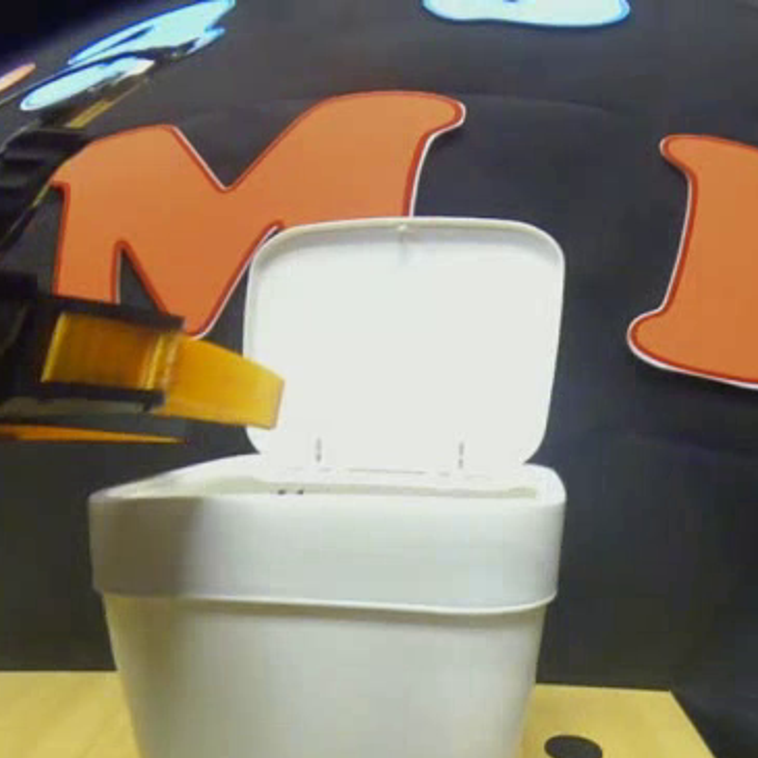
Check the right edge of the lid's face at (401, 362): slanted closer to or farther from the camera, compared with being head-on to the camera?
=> closer to the camera
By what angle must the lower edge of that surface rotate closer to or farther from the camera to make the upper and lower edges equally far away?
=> turn it farther from the camera by 5 deg
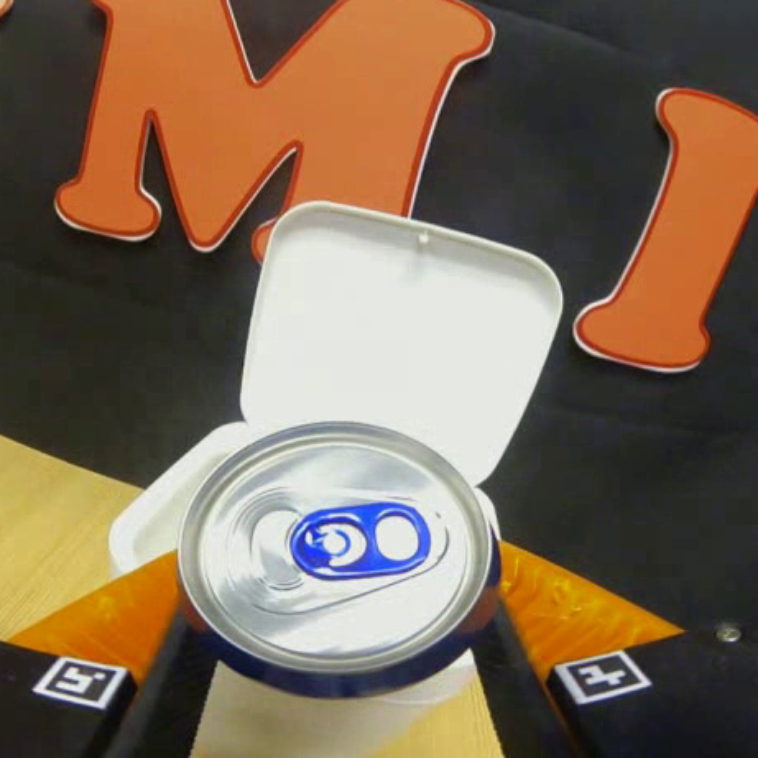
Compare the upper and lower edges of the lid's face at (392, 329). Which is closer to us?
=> the upper edge
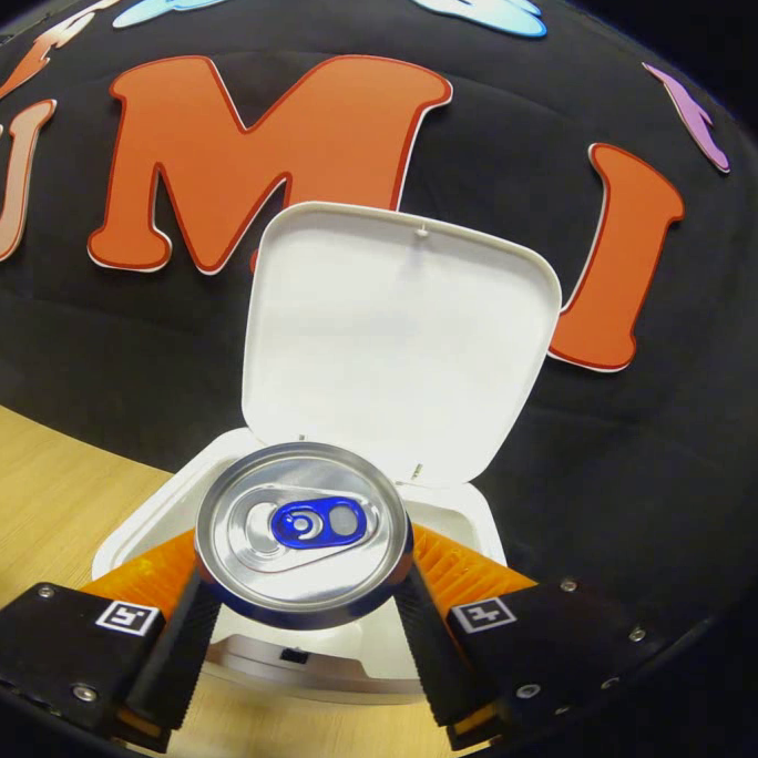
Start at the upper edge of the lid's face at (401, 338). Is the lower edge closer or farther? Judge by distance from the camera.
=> farther
